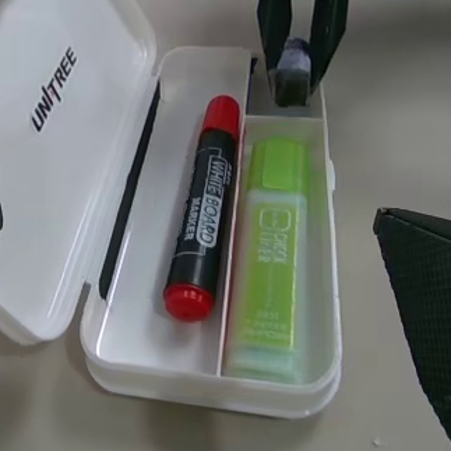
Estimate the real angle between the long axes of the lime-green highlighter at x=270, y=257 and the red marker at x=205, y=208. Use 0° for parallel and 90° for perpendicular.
2 degrees.
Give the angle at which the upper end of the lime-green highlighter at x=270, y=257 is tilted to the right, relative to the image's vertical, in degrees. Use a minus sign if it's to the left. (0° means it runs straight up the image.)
5
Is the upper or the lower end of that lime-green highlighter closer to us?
Lower.
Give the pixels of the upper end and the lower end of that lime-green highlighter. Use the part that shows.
x=280, y=138 and x=259, y=380
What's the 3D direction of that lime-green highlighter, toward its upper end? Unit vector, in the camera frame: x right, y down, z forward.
x=0.13, y=-0.78, z=0.61
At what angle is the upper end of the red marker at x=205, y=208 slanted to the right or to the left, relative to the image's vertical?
Right by 10 degrees.
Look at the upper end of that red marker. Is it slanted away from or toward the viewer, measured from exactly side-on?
Away.
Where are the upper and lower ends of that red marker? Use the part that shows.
x=224, y=95 and x=185, y=321
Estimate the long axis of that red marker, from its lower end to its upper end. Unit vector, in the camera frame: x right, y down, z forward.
x=0.11, y=-0.76, z=0.64
